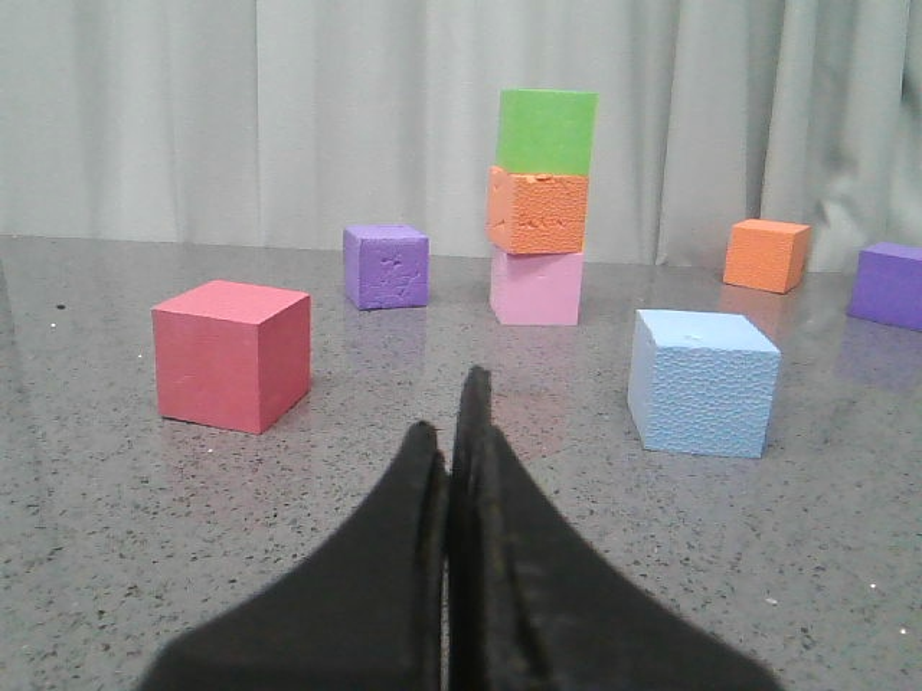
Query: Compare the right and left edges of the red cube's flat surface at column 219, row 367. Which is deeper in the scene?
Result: left
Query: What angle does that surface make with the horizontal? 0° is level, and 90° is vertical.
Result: 90°
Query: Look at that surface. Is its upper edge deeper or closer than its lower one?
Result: closer
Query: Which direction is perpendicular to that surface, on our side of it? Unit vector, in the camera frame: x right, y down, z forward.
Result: [-0.24, 0.32, -0.92]
